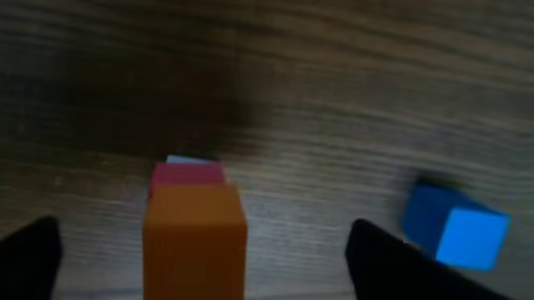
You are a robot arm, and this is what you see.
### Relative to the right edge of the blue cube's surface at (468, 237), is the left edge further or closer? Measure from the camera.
closer

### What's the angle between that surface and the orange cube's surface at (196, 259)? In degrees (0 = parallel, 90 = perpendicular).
4 degrees

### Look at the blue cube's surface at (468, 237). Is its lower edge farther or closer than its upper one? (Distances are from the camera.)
farther

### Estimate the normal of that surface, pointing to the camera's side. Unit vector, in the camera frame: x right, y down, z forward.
(0.19, 0.25, -0.95)

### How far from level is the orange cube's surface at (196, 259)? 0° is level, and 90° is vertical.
5 degrees

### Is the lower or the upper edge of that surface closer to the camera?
upper

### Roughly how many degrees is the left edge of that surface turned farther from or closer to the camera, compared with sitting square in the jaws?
closer by 4 degrees

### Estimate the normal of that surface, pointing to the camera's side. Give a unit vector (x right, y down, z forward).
(0.21, 0.19, -0.96)

